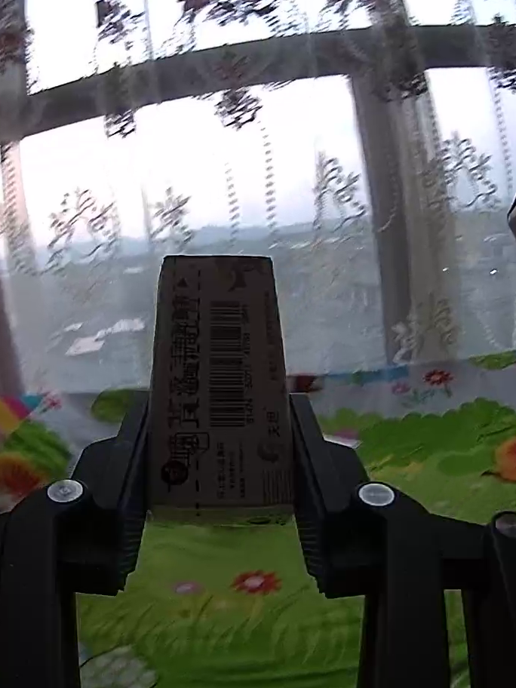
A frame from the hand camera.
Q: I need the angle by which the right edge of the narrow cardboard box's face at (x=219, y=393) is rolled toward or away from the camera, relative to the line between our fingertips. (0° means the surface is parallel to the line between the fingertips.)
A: toward the camera by 1°
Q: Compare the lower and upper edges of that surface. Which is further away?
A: the upper edge
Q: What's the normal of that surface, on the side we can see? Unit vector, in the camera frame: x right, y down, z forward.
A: (0.06, -0.53, -0.85)
